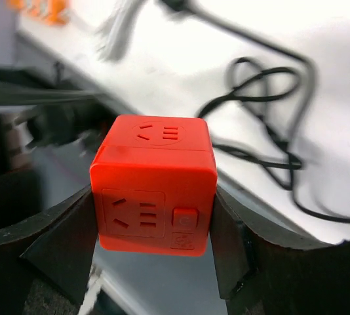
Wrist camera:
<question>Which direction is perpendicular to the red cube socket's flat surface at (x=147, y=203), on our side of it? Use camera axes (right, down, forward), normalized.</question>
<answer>[-0.02, 0.42, -0.91]</answer>
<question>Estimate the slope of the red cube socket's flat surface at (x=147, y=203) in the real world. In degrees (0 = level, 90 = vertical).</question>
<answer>30 degrees.</answer>
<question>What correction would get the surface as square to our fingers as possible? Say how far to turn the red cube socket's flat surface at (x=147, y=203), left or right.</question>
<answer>Turn it 3 degrees right.</answer>
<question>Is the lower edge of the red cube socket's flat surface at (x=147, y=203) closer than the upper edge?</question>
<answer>Nope.</answer>
